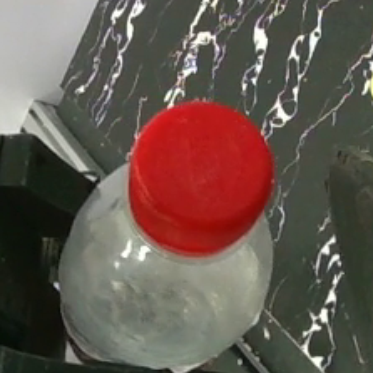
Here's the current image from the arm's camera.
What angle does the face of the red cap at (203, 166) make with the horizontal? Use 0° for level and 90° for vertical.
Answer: 52 deg.
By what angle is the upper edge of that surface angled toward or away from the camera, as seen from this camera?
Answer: 16 deg away from the camera.
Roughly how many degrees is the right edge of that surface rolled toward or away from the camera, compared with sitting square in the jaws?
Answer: 1 deg away from the camera.
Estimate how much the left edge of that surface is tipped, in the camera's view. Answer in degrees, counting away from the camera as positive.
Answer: -4
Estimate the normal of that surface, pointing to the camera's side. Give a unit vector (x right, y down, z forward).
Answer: (0.04, -0.25, -0.97)
